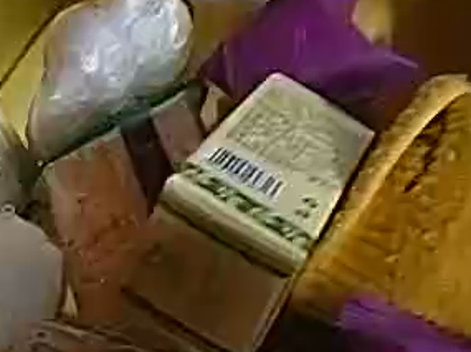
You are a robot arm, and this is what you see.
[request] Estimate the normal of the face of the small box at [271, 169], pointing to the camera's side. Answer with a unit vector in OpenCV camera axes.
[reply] (0.38, -0.77, -0.52)
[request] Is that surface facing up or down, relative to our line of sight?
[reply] up
